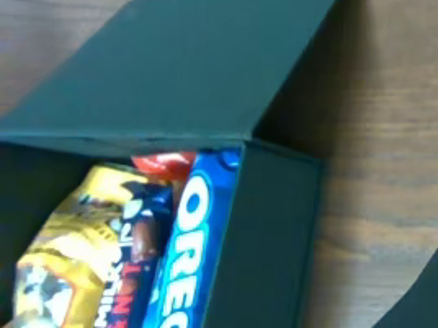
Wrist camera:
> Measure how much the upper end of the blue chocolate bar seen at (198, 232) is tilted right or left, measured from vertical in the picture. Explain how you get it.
Ends: upper (221, 147); lower (171, 327)
Result: Right by 16 degrees.
